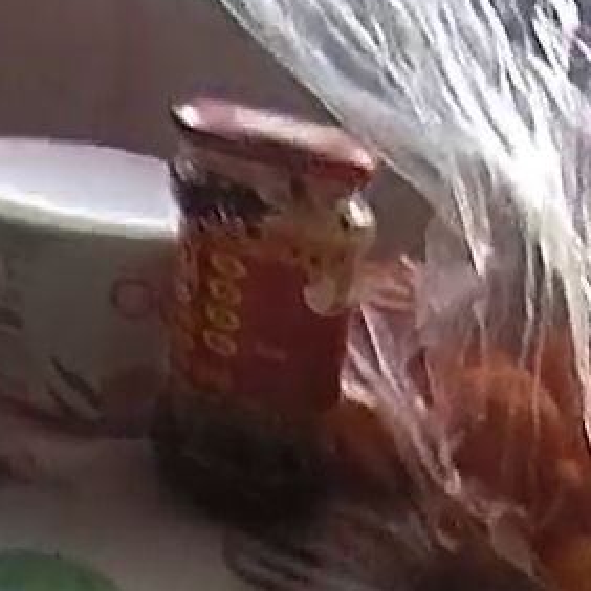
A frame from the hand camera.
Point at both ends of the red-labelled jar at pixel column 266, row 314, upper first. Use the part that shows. column 288, row 113 and column 232, row 517
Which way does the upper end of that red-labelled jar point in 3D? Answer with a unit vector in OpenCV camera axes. [0.21, -0.94, -0.27]
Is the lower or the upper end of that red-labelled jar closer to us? upper
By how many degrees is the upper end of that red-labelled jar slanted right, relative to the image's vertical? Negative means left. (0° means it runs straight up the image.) 8
